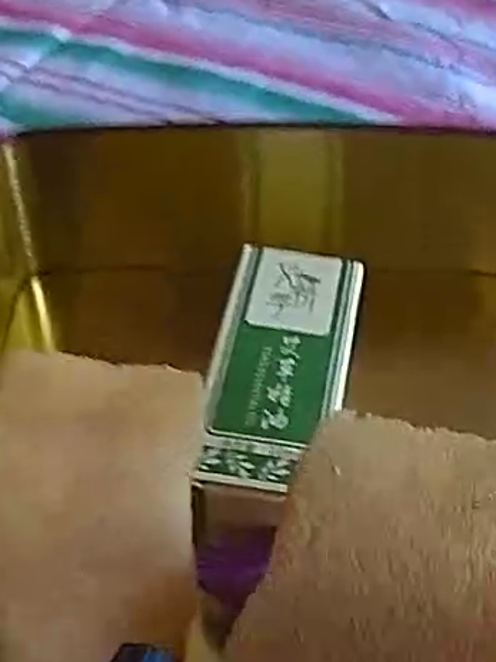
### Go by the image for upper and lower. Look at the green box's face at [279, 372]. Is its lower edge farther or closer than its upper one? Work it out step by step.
Normal (right, down, forward): [0.03, -0.65, -0.76]
Result: Closer.

